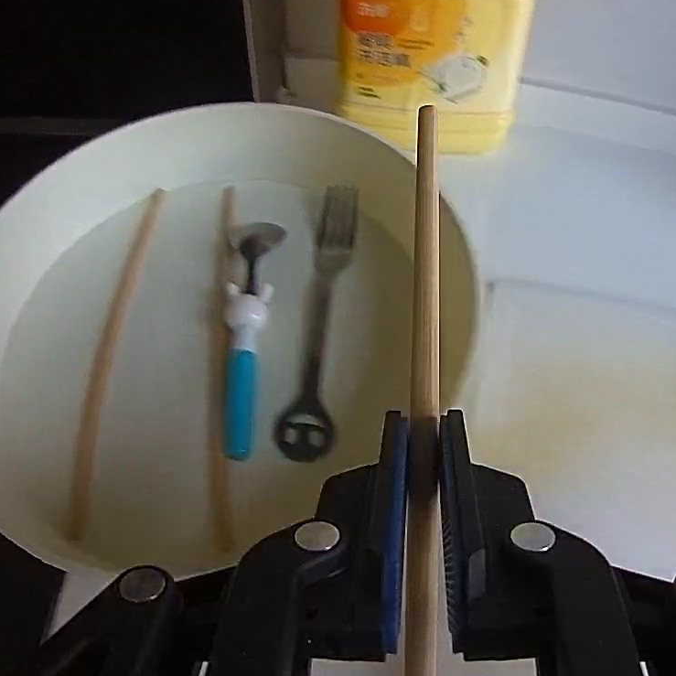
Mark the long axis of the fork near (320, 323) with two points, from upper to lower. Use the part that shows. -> (344, 185) and (300, 461)
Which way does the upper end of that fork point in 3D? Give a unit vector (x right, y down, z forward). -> x=0.11, y=-0.84, z=0.53
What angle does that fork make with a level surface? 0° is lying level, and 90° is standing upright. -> 3 degrees
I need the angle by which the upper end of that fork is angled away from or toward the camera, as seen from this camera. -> away from the camera by 36 degrees
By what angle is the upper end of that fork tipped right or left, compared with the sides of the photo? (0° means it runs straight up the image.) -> right by 9 degrees
